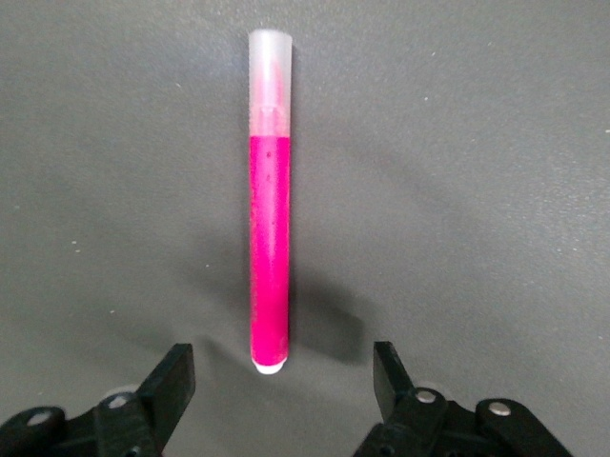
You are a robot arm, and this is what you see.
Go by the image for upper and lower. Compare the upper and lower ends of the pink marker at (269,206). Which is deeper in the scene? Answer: lower
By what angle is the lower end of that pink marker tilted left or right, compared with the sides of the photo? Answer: 0°
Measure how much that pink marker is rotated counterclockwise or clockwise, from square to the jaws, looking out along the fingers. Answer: 2° clockwise
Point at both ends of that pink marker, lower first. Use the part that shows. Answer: (270,373) and (268,29)
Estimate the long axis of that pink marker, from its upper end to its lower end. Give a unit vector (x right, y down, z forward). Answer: (-0.01, 0.98, 0.22)
